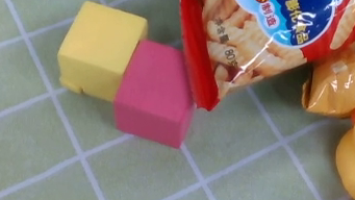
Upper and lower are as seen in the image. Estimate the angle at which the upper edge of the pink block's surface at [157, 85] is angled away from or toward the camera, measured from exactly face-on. 26° away
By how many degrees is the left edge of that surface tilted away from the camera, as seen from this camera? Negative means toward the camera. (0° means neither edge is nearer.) 2
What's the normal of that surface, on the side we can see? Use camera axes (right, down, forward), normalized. [0.00, -0.42, -0.91]
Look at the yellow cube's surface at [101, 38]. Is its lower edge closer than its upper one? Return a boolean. True
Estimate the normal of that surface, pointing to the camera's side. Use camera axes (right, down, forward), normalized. [0.02, -0.43, -0.90]
